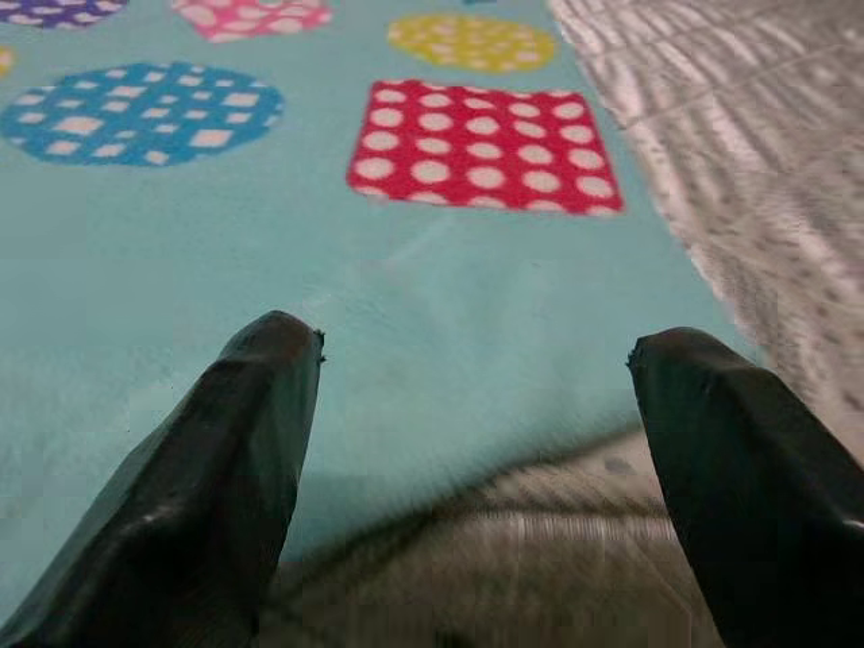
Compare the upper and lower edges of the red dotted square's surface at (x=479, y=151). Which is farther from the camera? the upper edge
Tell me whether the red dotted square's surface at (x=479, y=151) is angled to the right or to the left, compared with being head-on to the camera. right
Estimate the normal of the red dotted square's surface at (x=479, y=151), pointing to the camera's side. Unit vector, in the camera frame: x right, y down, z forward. x=0.09, y=-0.71, z=-0.69
